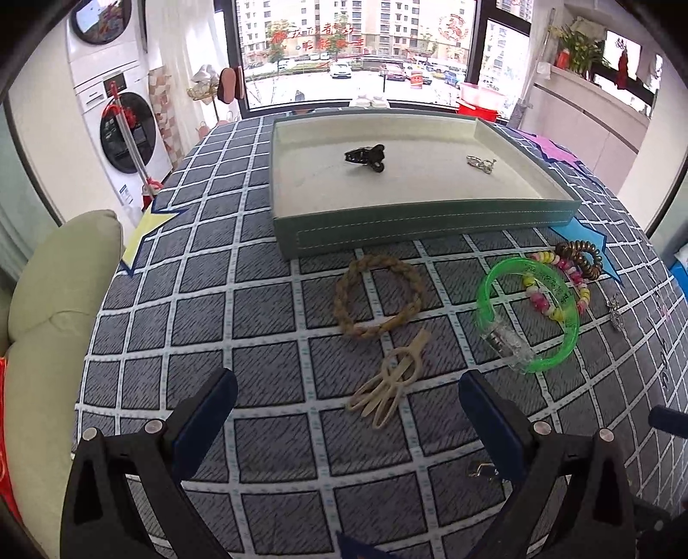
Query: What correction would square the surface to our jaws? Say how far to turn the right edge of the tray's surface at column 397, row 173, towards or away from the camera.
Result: turn it 1° away from the camera
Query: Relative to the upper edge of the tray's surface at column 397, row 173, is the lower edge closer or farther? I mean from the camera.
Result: closer
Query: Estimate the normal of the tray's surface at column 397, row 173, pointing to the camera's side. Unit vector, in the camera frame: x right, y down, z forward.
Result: (-0.01, -0.60, -0.80)
